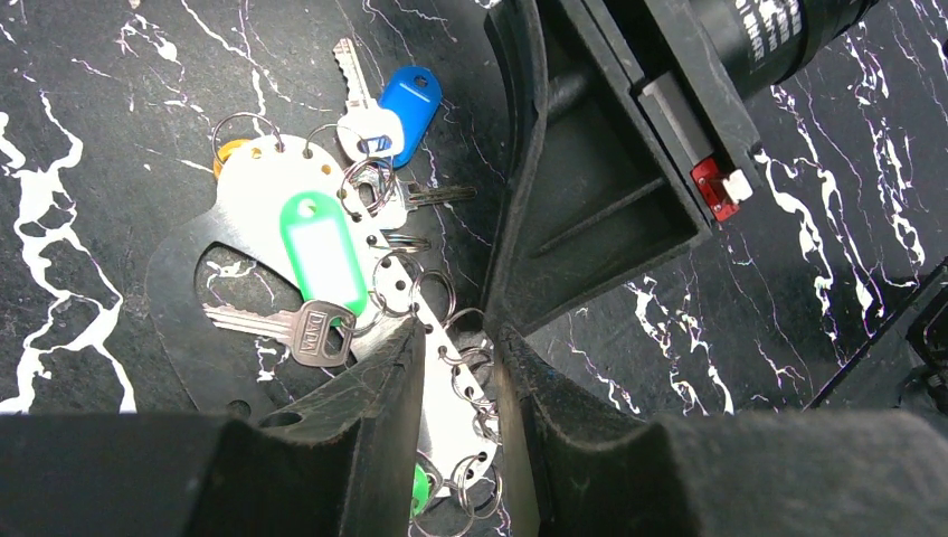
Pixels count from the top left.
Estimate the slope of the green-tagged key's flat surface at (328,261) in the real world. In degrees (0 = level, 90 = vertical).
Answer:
4°
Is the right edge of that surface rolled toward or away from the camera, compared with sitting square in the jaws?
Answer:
away
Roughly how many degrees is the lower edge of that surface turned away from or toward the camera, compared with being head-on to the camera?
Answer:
5° toward
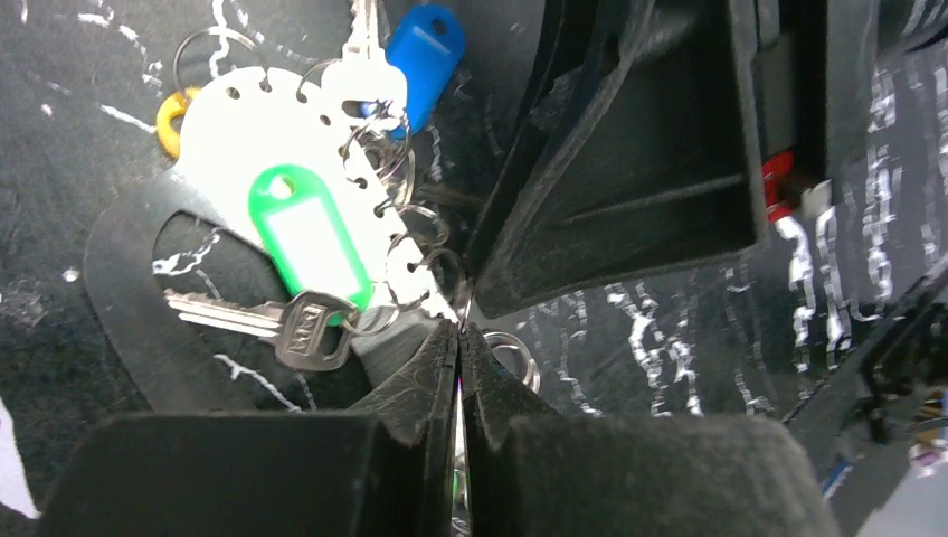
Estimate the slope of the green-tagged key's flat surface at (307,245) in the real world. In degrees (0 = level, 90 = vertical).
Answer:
18°
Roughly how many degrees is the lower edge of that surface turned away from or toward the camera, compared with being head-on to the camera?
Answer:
7° away
